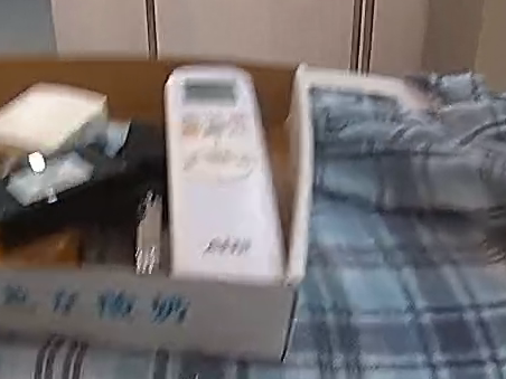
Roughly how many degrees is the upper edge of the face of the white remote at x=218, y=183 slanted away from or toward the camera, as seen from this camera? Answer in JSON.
{"direction": "away", "degrees": 48}

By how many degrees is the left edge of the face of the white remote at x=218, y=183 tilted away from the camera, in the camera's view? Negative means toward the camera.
-4

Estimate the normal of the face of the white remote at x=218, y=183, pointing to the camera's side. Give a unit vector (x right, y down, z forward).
(0.09, -0.74, -0.67)

